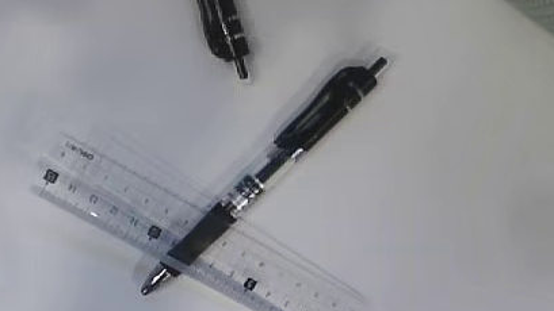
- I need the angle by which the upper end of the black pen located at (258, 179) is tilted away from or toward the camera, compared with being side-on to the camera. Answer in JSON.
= {"direction": "away", "degrees": 3}
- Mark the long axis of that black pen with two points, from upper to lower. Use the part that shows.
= (381, 55) and (144, 295)
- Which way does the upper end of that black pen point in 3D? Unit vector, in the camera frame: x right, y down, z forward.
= [0.70, -0.71, 0.09]
